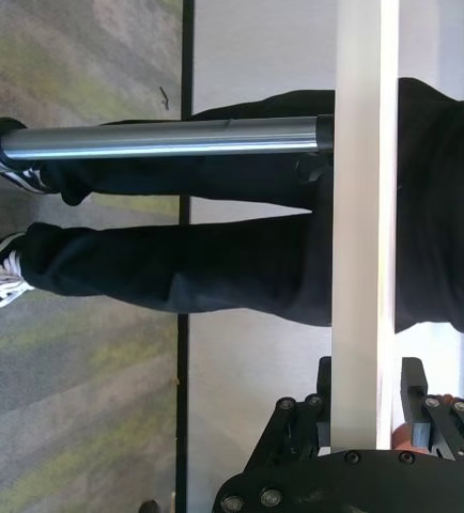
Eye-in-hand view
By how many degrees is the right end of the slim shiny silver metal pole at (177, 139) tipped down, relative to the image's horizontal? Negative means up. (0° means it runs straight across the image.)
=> -2
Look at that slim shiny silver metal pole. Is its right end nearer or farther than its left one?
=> Nearer
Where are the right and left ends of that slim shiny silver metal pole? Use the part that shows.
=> (318, 133) and (1, 146)
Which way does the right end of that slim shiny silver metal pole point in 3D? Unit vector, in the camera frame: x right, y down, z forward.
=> [0.91, 0.01, -0.41]
